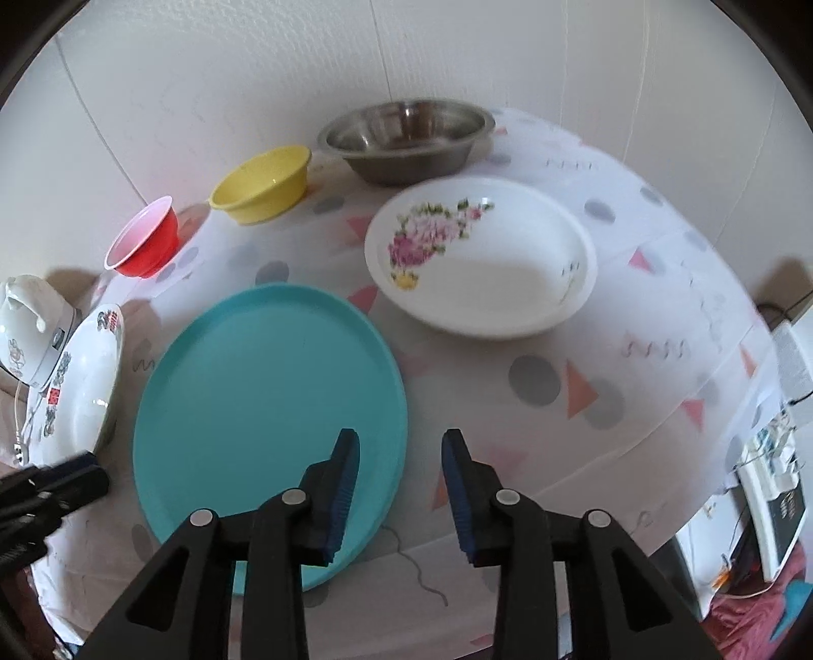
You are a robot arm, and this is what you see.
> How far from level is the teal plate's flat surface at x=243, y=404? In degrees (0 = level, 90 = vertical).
3°
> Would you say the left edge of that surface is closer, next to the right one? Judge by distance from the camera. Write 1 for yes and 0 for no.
0
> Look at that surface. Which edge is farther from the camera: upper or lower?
upper
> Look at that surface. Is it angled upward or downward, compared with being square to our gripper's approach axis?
up
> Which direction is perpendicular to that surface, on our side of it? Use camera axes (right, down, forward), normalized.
x=-0.10, y=-0.53, z=-0.84
